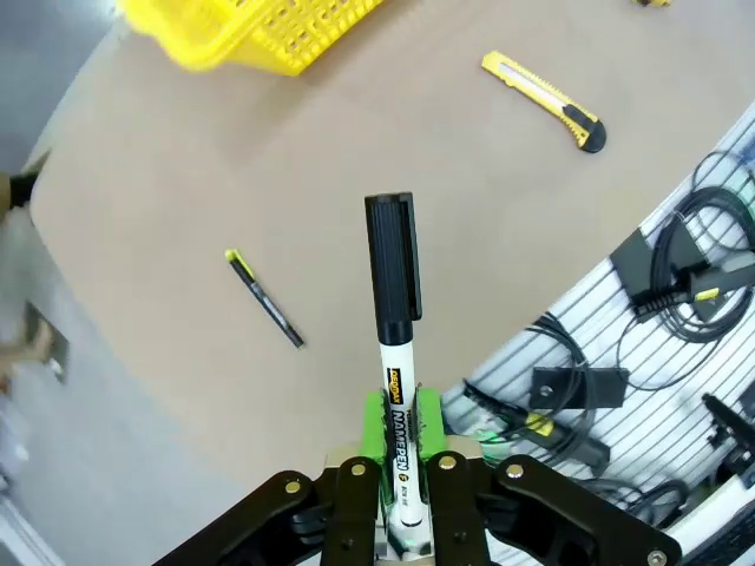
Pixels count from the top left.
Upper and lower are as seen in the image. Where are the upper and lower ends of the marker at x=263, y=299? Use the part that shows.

x=227, y=250 and x=301, y=347

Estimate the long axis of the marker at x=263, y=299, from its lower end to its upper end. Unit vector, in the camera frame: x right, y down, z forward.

[-0.61, -0.79, -0.07]

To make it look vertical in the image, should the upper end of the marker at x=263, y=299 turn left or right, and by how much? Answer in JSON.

{"turn": "right", "degrees": 37}

